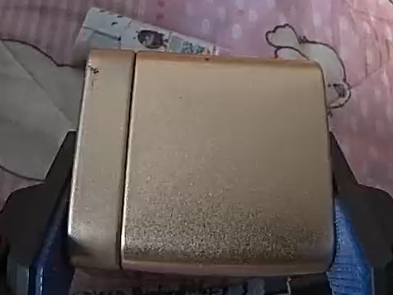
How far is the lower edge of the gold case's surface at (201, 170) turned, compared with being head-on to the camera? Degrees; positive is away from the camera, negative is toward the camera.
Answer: -13
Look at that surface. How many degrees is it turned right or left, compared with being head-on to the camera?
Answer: right by 4°
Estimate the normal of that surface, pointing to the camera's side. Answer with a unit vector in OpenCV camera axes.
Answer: [0.06, -0.27, -0.96]
